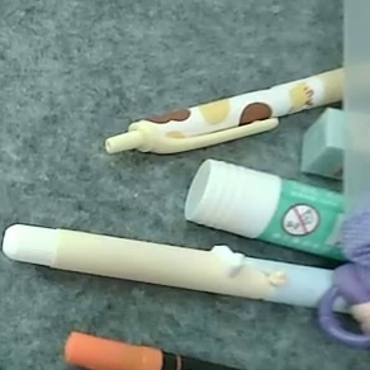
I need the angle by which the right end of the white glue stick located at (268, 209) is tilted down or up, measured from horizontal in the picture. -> down by 17 degrees
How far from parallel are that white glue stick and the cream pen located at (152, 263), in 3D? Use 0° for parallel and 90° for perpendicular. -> 10 degrees
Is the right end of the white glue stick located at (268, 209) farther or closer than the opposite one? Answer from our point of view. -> farther
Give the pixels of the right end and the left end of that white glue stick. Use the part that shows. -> (355, 236) and (190, 186)
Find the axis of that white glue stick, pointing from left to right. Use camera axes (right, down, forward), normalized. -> [0.93, 0.32, 0.17]
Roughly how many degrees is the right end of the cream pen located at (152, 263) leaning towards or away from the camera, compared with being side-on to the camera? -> away from the camera by 16 degrees
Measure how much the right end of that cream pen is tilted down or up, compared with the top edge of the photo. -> down by 9 degrees
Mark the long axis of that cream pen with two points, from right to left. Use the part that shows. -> (329, 291) and (3, 240)
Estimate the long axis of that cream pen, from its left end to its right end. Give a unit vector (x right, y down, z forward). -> [0.95, 0.18, 0.28]
